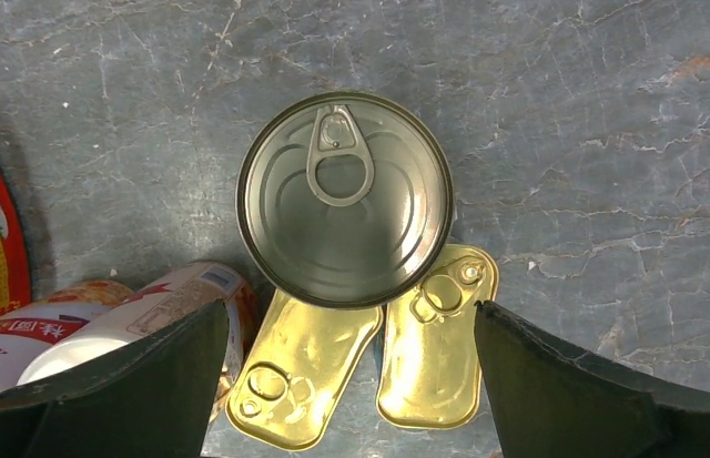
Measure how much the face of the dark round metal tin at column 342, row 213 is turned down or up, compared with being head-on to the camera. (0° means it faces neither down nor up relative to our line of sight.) down by 6°
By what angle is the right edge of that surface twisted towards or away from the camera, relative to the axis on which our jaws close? away by 1°
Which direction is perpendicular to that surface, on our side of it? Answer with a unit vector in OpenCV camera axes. x=0.02, y=0.14, z=-0.99
